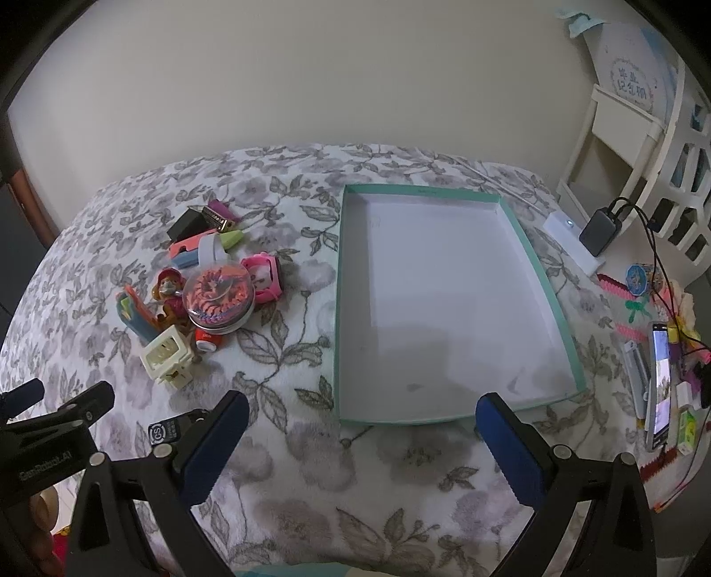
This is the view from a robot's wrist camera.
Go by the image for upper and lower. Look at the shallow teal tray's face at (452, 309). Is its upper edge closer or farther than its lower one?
Farther
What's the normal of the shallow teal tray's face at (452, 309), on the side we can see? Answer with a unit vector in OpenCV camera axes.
x=-0.01, y=-0.60, z=-0.80
